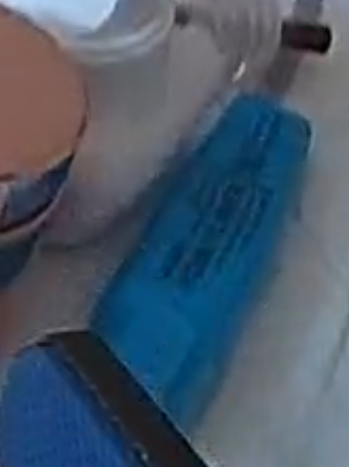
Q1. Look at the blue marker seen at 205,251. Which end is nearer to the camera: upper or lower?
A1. lower

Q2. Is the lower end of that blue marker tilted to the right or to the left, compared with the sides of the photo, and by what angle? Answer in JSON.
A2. {"direction": "left", "degrees": 24}

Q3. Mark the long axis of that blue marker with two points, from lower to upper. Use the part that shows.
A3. 133,404 and 269,95

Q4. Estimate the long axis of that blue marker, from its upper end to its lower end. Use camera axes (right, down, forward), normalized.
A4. (-0.27, 0.57, -0.78)

